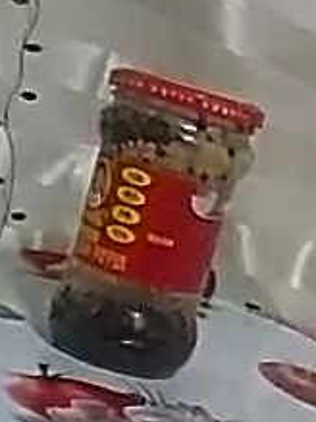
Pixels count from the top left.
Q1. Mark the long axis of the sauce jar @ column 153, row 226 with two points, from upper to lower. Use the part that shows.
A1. column 187, row 82 and column 118, row 372

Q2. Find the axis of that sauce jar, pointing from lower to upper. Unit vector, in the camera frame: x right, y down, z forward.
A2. (0.24, -0.96, -0.15)

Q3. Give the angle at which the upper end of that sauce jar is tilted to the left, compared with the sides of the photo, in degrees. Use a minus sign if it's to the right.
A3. -13

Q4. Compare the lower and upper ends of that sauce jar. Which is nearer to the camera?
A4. upper

